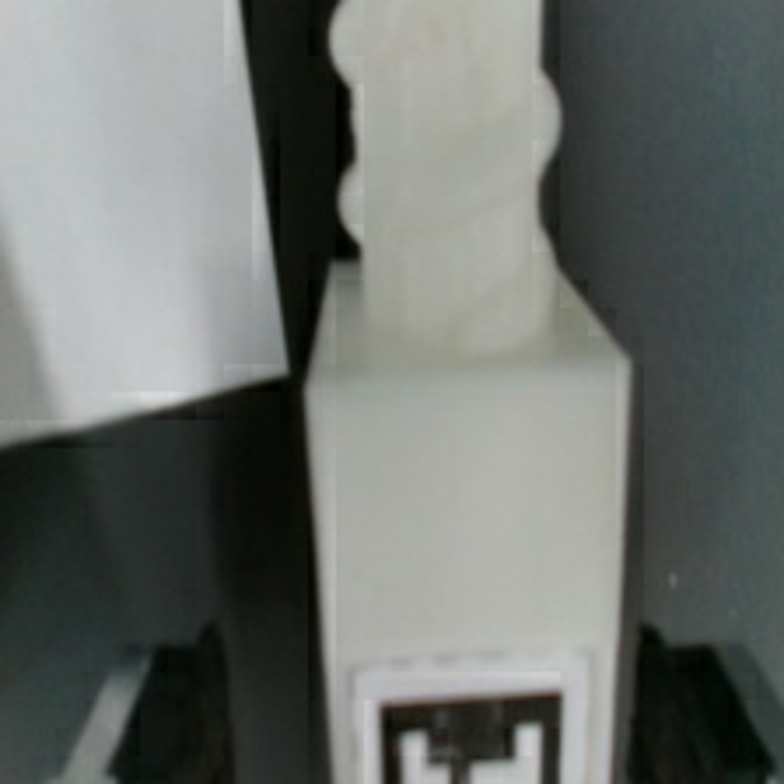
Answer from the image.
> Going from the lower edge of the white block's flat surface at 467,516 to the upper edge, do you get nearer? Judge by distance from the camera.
yes
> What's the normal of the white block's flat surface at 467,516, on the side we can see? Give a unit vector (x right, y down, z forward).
x=0.01, y=0.33, z=-0.94
